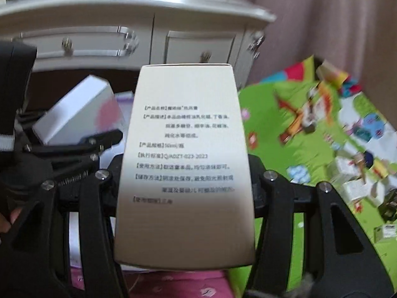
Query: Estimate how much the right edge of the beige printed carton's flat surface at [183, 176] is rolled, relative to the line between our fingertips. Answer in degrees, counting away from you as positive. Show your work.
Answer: Normal (right, down, forward): (0.04, -0.31, -0.95)
Line between the fingertips: (1.00, -0.01, 0.06)
Result: -1
